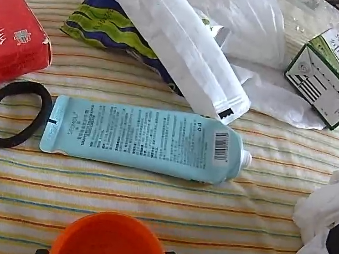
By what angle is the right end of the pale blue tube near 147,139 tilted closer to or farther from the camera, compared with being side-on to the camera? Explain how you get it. Ends: right 250,164; left 43,120
Axis, left to right (right, down, forward): (0.97, 0.21, 0.10)
Result: 2 deg farther
